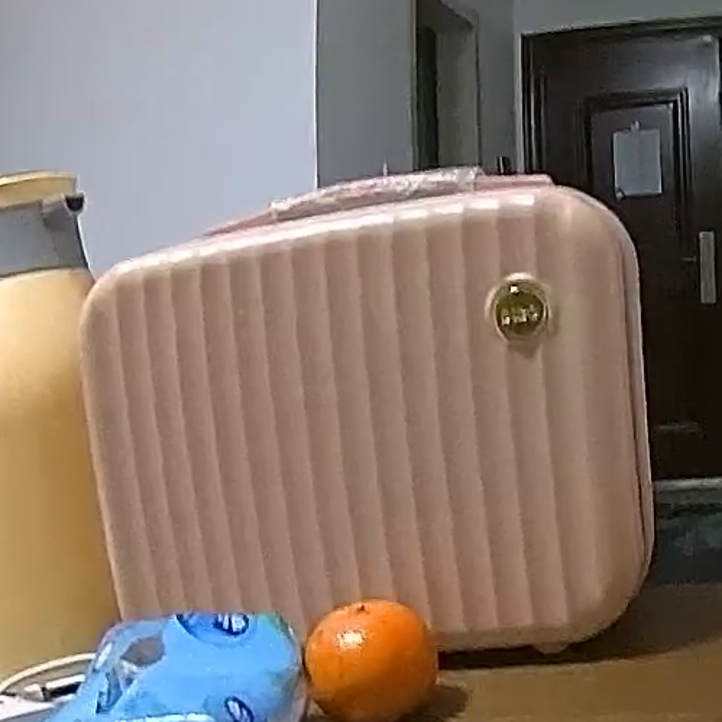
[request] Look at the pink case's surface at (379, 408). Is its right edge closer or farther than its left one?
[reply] Closer
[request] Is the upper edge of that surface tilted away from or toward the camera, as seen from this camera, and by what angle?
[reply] 7° toward
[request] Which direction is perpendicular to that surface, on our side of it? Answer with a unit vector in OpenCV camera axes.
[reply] (-0.32, 0.07, -0.94)
